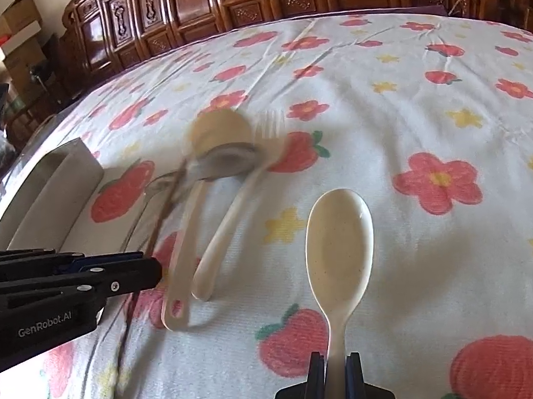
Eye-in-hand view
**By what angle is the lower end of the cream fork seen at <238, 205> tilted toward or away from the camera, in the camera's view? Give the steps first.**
Ends: lower <195, 298>; upper <290, 117>
Axis, upper to lower (right, down, forward): (-0.34, 0.72, -0.60)
Result: Toward by 38°

